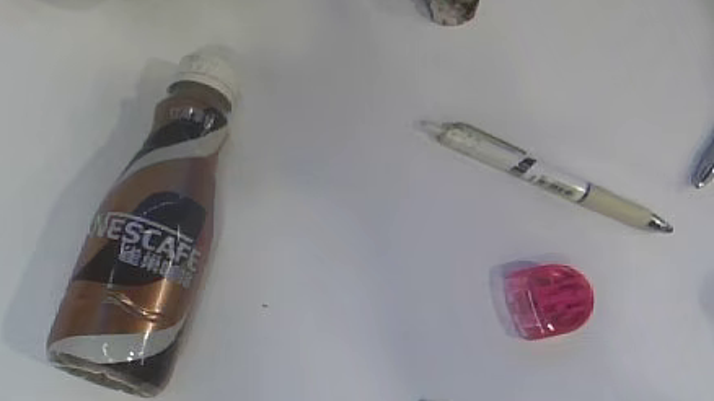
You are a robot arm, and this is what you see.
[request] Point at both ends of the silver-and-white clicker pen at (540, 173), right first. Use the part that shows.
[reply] (670, 233) and (422, 120)
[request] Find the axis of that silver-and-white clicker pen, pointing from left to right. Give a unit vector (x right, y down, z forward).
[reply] x=0.89, y=0.42, z=0.19
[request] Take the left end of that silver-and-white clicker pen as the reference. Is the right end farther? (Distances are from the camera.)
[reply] yes
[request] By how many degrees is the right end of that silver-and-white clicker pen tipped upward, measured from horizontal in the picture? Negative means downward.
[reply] -24
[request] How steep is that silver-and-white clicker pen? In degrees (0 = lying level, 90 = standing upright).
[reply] 1 deg
